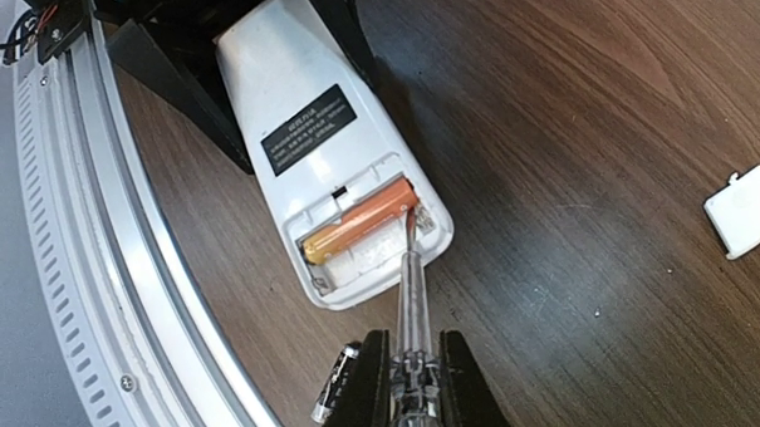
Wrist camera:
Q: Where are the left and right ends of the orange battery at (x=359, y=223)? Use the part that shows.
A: (x=305, y=257) and (x=412, y=187)
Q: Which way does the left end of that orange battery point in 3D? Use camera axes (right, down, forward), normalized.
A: x=-0.81, y=0.54, z=0.22
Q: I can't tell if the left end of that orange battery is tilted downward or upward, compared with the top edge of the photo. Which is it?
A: down
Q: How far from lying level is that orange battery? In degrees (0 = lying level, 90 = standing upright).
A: 9°
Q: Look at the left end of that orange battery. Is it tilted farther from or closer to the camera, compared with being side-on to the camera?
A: farther
